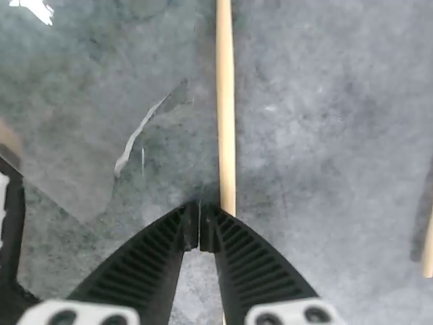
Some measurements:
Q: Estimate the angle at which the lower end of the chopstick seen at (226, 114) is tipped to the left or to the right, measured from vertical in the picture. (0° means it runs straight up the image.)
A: 2 degrees to the right
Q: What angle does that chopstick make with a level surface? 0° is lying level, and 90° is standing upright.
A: 1 degree
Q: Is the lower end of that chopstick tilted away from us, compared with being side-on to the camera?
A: yes
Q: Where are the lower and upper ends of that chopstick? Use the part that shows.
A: (229, 216) and (223, 0)
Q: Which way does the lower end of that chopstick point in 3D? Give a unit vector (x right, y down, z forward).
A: (0.04, 0.92, 0.40)
